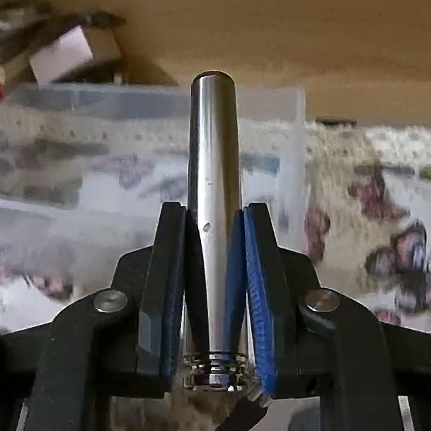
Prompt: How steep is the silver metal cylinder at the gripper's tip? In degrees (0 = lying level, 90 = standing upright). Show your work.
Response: Ends: lower [215, 390]; upper [215, 72]
Axis, upper to lower (right, down, forward): [0.00, 0.86, -0.50]
Up: [-0.05, -0.73, -0.68]
Result: 17°

